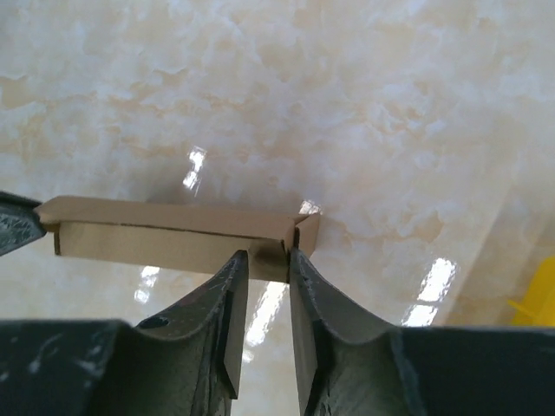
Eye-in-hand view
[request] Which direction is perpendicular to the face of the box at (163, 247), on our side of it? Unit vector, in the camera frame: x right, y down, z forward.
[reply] x=-0.26, y=0.37, z=-0.89
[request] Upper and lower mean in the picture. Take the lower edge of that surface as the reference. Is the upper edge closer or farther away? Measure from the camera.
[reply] Closer
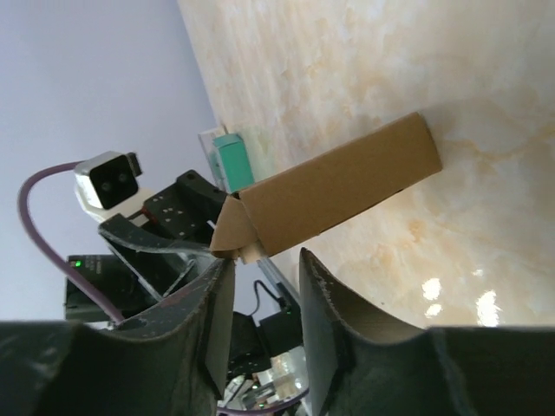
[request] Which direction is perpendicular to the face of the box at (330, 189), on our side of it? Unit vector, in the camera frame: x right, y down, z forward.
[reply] x=0.13, y=-0.10, z=-0.99
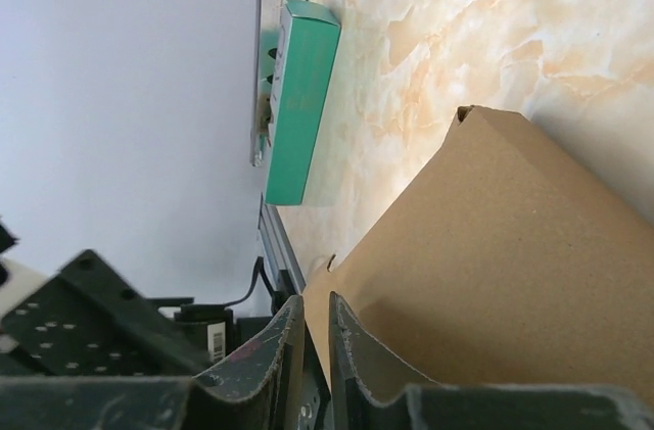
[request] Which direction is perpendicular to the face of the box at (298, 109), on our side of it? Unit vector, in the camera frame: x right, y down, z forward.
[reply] x=0.21, y=0.63, z=-0.75
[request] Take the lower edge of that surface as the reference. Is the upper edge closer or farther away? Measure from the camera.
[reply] Closer
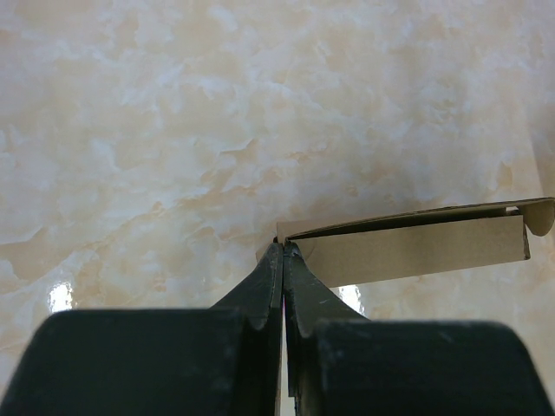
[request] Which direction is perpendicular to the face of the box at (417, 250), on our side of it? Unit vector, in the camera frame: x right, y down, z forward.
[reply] x=0.17, y=0.10, z=-0.98
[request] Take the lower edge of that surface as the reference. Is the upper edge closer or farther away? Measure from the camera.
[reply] Closer
